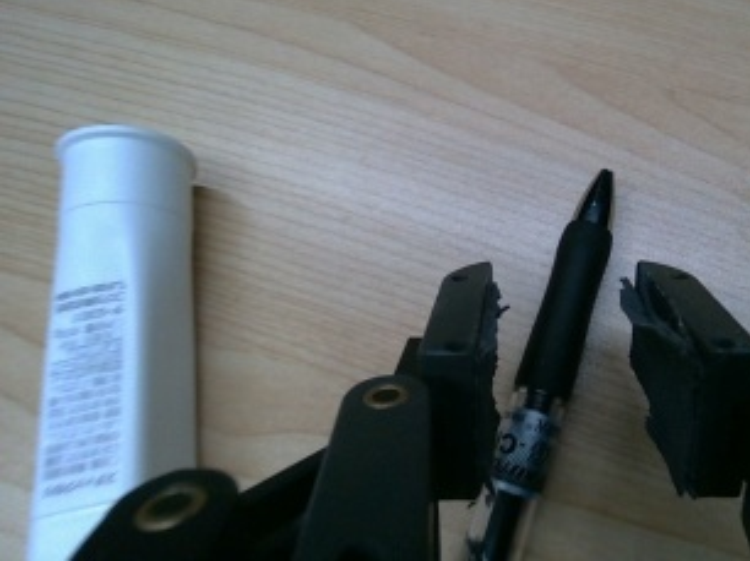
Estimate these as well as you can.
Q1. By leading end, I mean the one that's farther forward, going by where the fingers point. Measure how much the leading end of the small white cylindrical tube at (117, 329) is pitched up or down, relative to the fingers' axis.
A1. up by 53 deg

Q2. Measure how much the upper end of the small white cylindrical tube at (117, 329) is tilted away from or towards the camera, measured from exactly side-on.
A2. away by 17 deg

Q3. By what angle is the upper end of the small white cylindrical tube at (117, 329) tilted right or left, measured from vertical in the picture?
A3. right by 3 deg

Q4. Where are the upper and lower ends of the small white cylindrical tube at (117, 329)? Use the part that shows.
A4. (129, 127) and (104, 549)

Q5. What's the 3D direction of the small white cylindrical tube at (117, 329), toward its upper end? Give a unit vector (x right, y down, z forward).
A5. [-0.10, -0.94, 0.33]

